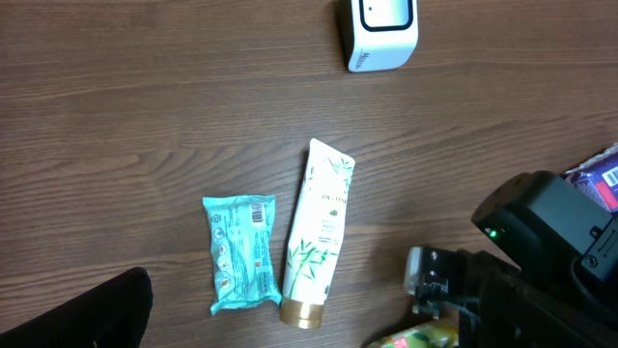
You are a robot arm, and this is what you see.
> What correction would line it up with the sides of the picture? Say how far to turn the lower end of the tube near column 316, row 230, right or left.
turn it 11 degrees right
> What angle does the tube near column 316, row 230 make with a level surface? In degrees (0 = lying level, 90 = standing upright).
2 degrees
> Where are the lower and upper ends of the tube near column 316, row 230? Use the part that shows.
column 298, row 327 and column 333, row 142
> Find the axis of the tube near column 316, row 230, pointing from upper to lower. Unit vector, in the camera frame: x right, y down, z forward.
[-0.19, 0.95, -0.25]
